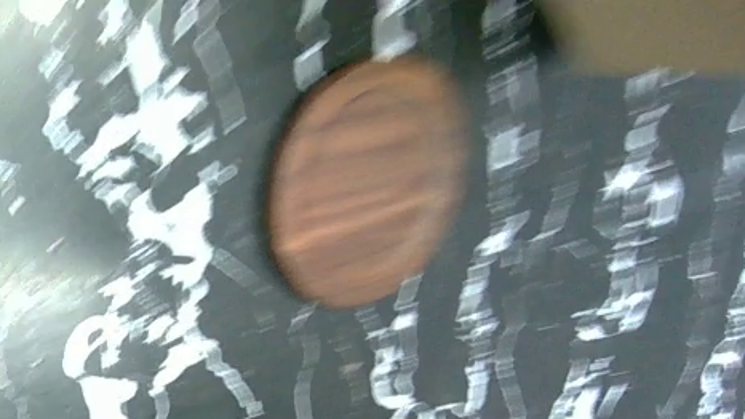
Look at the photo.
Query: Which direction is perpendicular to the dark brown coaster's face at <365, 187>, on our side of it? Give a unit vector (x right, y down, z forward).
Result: [0.71, 0.15, -0.69]
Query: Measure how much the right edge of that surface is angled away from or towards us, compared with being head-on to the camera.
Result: Away from us by 45°
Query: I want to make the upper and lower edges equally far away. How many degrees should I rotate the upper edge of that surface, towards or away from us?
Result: Turn it away from us by 10°
